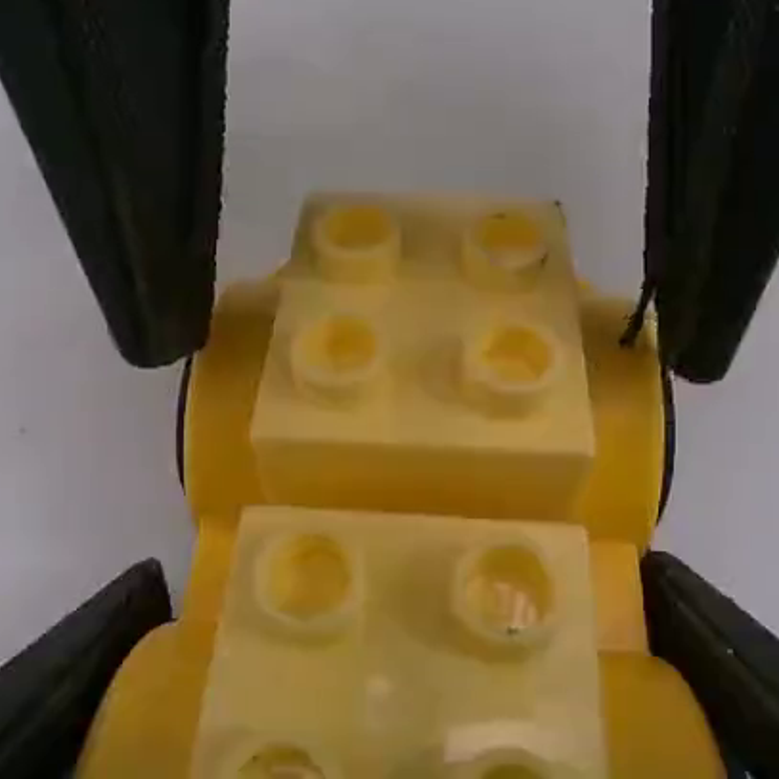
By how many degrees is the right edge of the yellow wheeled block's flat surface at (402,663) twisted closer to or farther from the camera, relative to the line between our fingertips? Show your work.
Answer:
Normal (right, down, forward): [0.01, -0.51, -0.86]
Line between the fingertips: [1.00, -0.01, -0.02]
Result: Farther from the camera by 1°.
